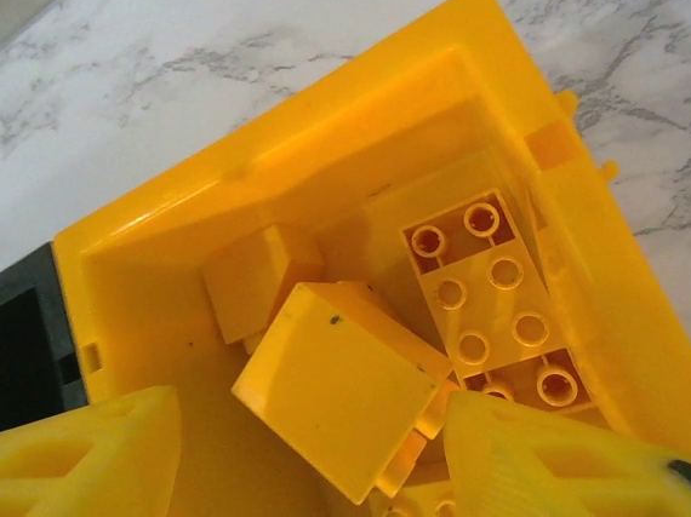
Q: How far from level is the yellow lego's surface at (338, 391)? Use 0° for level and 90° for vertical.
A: 9 deg.
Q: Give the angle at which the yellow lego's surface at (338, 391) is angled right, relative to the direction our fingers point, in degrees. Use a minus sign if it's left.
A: -17
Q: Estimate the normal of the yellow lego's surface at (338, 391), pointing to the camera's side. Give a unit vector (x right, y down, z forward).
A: [-0.19, -0.02, -0.98]
